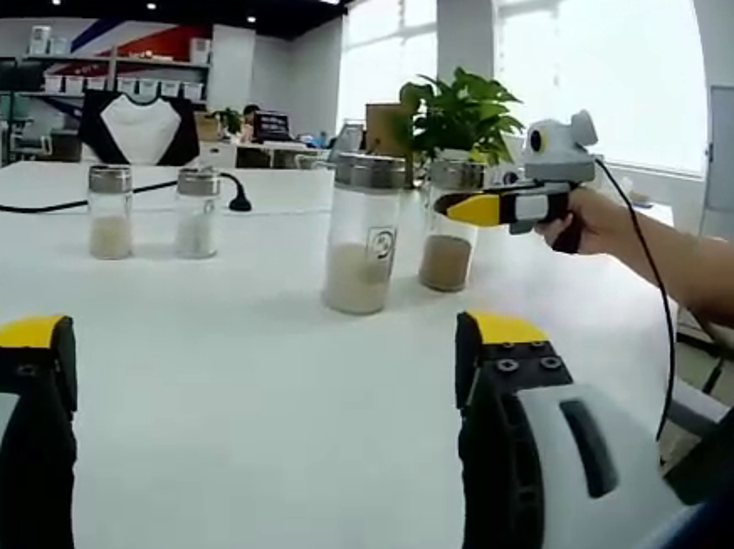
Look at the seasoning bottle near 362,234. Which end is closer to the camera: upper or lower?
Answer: the upper end
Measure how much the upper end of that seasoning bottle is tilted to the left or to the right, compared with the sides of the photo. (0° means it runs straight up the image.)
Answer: to the right by 7°
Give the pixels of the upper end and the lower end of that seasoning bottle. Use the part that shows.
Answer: 370,155 and 351,313
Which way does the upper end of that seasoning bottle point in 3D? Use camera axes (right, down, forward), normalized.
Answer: [0.12, -0.93, -0.35]
